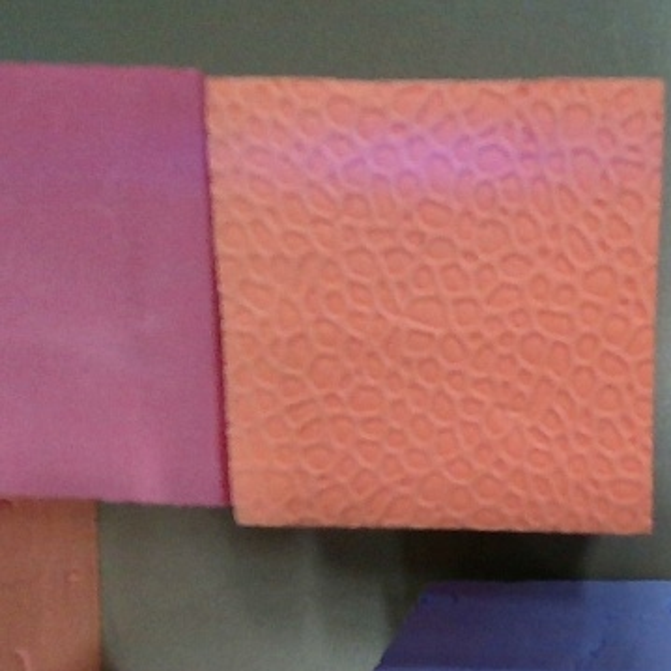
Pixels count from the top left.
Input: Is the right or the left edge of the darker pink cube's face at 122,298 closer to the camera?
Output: Right.
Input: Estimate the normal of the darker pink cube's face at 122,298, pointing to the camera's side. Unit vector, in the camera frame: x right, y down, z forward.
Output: [-0.37, 0.01, -0.93]
